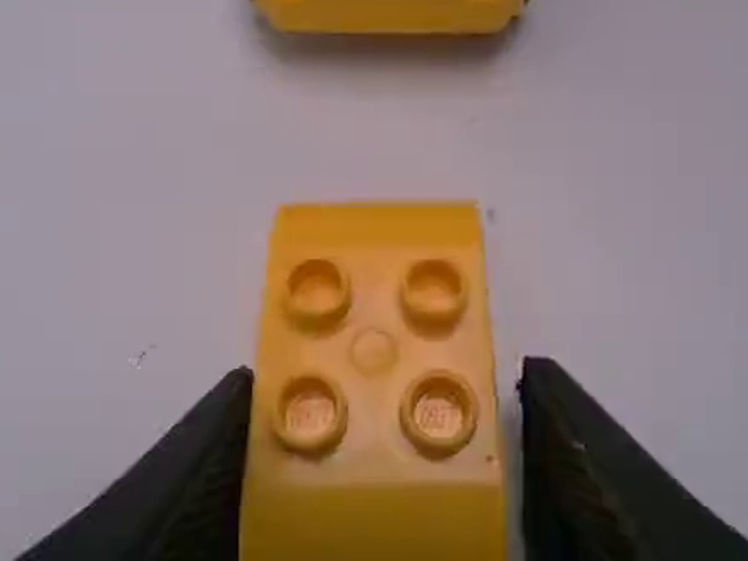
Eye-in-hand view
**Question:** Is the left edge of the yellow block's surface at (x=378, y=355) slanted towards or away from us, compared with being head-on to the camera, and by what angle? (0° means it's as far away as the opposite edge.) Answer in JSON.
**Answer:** {"direction": "away", "degrees": 4}

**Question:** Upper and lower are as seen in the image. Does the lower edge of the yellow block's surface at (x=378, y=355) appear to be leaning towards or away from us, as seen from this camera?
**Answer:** towards

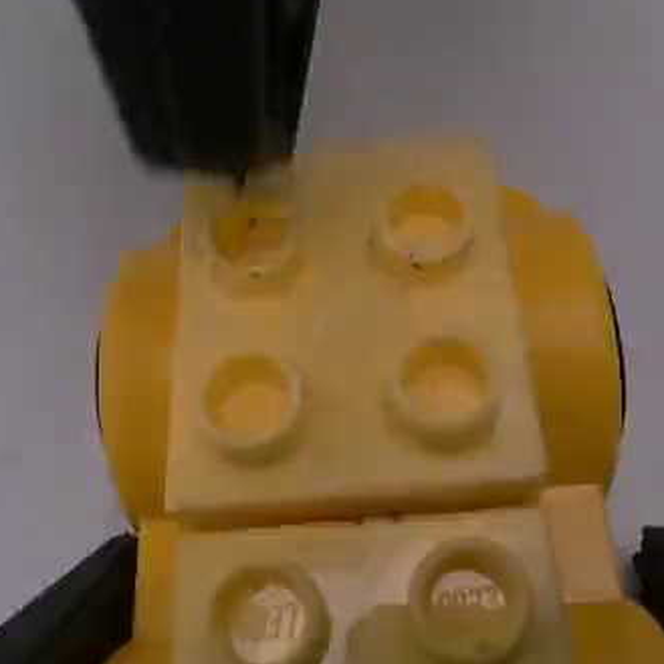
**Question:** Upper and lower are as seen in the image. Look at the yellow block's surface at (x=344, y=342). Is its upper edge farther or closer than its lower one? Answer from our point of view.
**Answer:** farther

